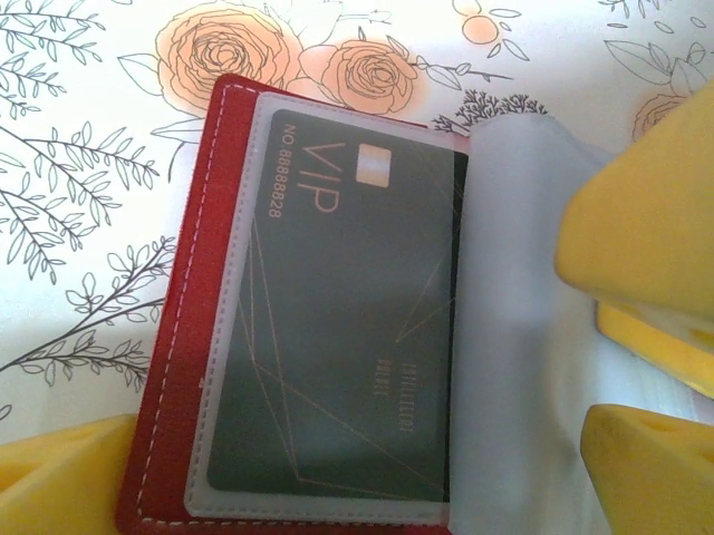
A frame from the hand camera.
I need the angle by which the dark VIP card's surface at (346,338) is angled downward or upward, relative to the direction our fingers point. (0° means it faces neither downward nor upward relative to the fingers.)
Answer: 39° up
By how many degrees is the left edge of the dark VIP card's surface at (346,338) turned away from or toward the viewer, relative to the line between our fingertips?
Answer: 11° toward
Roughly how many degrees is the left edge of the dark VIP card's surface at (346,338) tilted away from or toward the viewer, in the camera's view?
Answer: 8° toward
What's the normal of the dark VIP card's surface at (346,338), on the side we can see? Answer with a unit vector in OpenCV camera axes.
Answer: x=0.16, y=-0.23, z=-0.96
